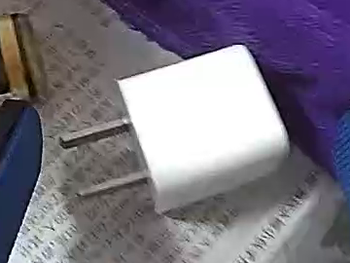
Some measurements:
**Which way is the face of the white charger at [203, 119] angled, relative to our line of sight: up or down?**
Up.

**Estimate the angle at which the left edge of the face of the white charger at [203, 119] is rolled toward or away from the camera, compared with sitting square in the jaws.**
Toward by 2°.

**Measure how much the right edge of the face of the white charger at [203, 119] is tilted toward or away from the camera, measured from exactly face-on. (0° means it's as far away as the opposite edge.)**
Away by 3°.

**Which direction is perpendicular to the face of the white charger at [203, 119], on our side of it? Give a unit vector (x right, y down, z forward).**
x=0.01, y=-0.31, z=-0.95

